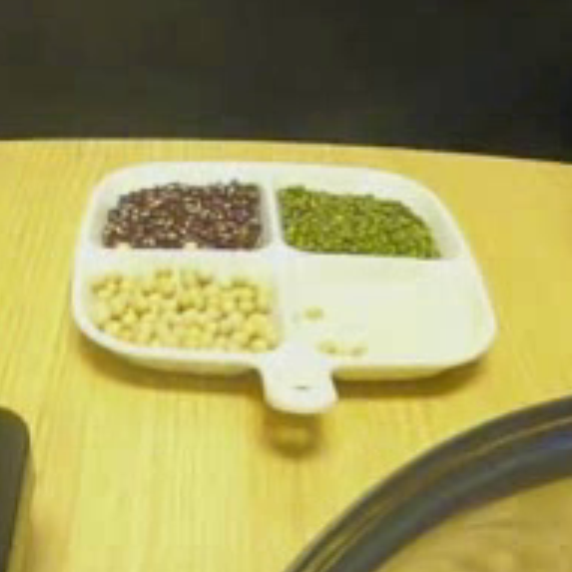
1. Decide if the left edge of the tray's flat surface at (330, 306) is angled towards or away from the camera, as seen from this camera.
Towards.
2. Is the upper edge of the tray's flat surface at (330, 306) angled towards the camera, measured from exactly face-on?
Nope.
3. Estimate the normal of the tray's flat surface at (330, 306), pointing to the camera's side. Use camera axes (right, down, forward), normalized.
x=0.07, y=-0.83, z=-0.56
